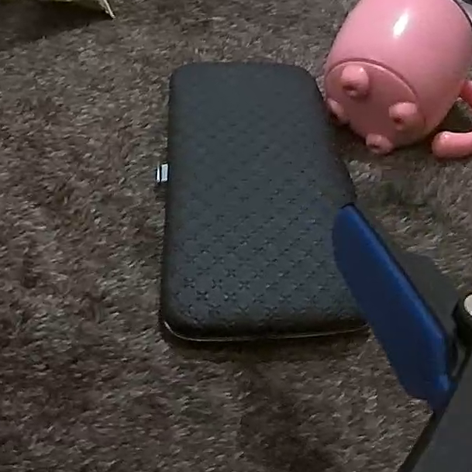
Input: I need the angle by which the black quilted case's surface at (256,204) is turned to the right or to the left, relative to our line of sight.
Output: 10° right.
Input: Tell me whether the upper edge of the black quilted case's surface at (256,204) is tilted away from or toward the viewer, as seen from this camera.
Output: Away.
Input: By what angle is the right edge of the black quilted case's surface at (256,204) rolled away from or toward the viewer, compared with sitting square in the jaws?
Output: 3° toward.
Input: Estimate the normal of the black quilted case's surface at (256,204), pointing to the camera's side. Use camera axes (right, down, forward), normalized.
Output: [0.10, -0.57, -0.82]
